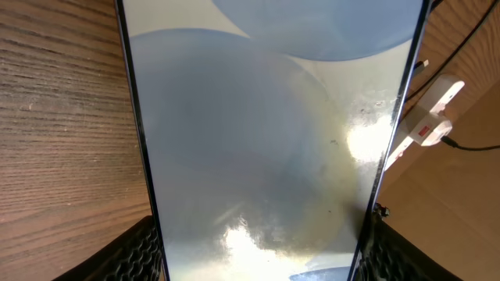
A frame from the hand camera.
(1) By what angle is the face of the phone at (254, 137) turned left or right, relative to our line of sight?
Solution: 1 degree left
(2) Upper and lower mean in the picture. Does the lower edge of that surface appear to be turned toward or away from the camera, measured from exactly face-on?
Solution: Away from the camera
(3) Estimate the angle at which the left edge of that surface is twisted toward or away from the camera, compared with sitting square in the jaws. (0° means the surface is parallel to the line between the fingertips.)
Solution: 1 degree away from the camera
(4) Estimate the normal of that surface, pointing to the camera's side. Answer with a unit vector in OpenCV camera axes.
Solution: x=-0.03, y=0.40, z=-0.92
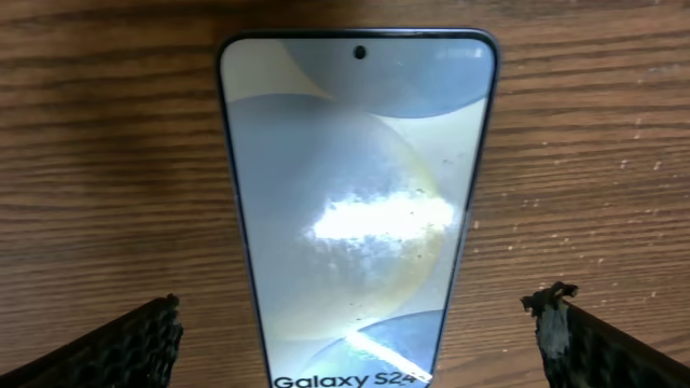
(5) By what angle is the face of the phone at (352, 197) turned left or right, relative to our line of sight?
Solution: 4 degrees right
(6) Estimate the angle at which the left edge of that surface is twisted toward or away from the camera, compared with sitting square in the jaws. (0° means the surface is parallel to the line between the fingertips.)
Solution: 3 degrees toward the camera
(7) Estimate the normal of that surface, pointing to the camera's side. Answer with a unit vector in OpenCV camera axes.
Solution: x=0.05, y=0.49, z=-0.87
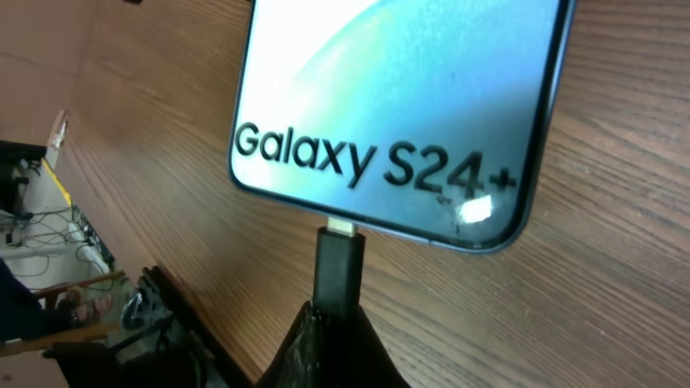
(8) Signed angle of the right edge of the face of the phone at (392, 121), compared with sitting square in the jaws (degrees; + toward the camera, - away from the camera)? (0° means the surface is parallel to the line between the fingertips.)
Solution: 24
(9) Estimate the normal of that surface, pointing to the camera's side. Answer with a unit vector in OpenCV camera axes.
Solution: x=-0.40, y=-0.02, z=-0.92
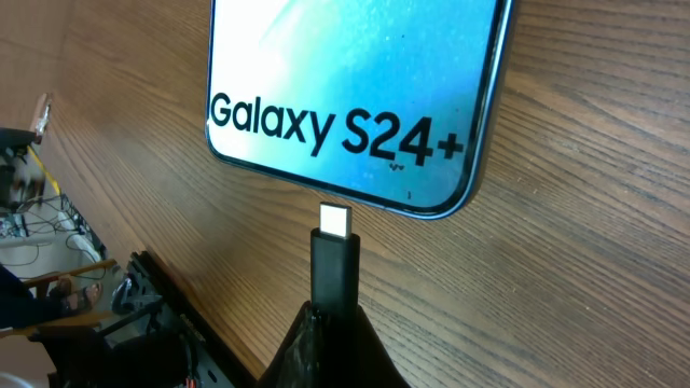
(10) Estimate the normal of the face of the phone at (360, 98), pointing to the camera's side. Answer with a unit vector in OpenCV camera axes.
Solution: x=-0.55, y=0.11, z=-0.83
